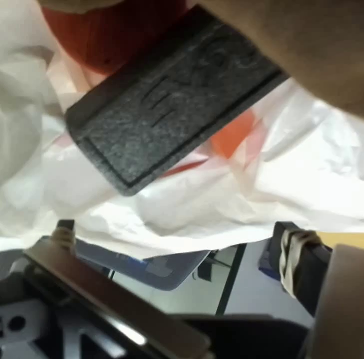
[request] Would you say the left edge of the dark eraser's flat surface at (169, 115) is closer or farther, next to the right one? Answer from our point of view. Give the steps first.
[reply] Normal (right, down, forward): [0.33, 0.48, -0.81]
Result: closer
